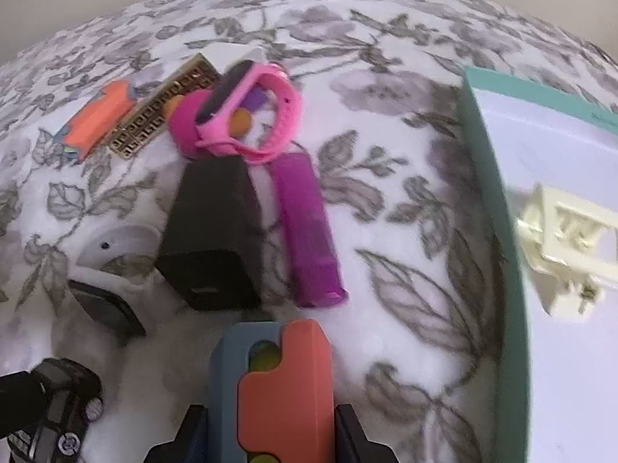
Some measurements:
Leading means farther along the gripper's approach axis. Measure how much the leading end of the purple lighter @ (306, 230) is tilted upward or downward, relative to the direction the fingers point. 54° upward
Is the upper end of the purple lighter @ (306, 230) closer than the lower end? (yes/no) no
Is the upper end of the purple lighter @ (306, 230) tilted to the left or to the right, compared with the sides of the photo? to the left
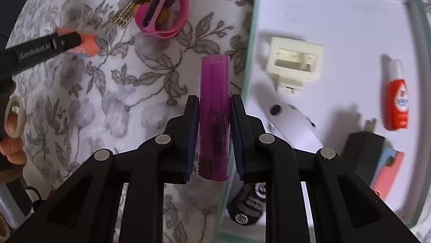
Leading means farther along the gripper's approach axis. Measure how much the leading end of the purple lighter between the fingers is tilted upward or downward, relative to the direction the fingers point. 58° upward
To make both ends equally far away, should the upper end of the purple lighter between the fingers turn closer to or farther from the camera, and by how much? turn it 3° farther from the camera
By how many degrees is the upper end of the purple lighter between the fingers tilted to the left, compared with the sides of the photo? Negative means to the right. -1
